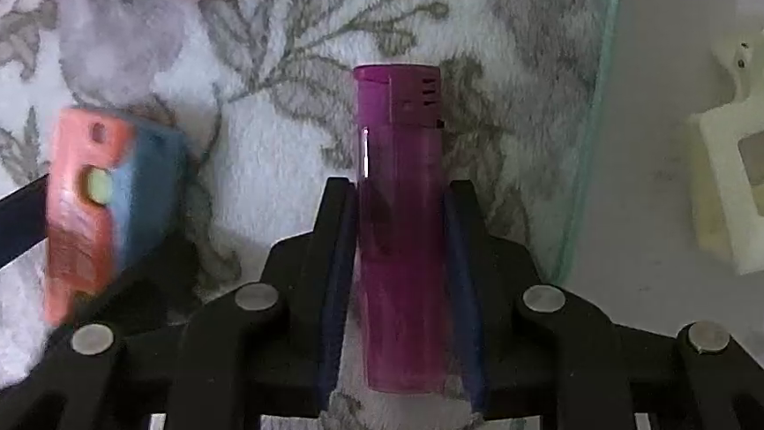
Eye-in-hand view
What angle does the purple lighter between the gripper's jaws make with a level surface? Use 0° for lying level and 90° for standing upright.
1°.
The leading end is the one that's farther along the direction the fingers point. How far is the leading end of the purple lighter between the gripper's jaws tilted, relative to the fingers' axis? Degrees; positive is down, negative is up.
-68
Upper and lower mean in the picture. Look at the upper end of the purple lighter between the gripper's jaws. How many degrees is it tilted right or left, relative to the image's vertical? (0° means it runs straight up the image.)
Left by 1°.
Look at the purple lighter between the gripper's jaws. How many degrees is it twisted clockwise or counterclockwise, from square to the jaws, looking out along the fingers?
Counterclockwise by 1°.
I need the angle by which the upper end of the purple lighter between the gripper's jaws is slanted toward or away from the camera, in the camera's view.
Toward the camera by 12°.
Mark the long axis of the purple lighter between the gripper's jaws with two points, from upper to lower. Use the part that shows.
(x=398, y=65) and (x=403, y=393)
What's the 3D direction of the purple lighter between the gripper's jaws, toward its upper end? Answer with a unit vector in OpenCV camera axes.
(-0.02, -0.99, -0.16)
